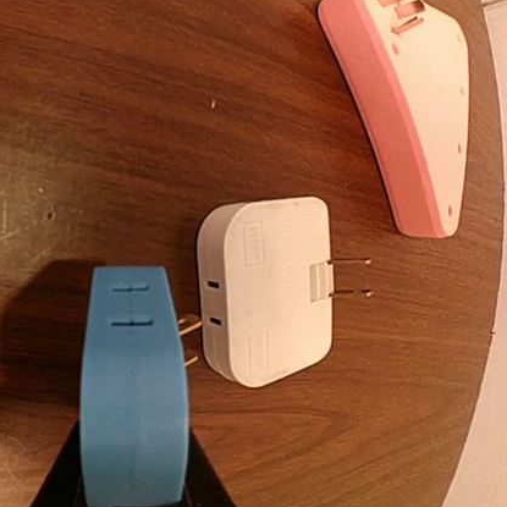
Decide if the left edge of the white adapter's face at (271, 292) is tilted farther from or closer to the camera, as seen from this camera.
Closer.
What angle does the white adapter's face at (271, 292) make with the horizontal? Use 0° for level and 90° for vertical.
0°.
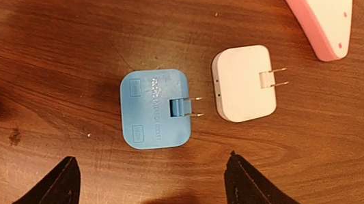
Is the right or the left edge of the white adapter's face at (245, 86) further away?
Right.
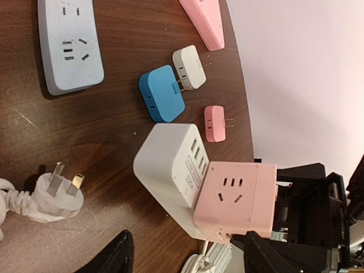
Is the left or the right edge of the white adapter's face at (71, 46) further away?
Right.
